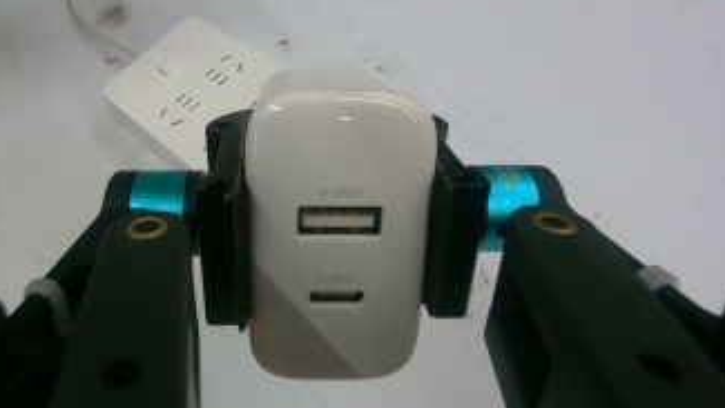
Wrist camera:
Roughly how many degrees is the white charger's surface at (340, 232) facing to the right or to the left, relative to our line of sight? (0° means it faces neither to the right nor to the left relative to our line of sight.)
right by 5 degrees
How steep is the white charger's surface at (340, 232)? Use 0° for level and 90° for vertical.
48 degrees
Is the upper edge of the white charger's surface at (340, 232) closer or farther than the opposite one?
closer
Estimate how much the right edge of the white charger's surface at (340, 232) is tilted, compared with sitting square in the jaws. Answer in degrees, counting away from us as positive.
-2
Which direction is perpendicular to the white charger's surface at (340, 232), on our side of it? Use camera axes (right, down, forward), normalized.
(0.13, 0.33, -0.93)
